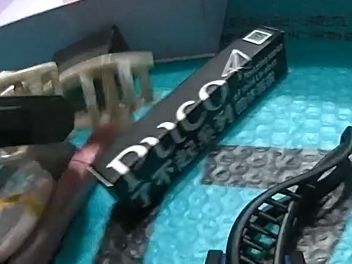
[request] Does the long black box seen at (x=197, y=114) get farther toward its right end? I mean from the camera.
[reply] Yes.
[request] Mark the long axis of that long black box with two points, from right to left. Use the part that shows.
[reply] (x=284, y=36) and (x=114, y=196)
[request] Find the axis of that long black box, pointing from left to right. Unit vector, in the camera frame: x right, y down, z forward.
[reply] x=0.69, y=-0.66, z=0.31
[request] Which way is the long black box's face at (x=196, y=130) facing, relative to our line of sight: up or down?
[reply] Down.
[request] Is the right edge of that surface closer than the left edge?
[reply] No.
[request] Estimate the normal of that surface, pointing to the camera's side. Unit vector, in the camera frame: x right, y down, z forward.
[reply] x=0.63, y=0.32, z=-0.71
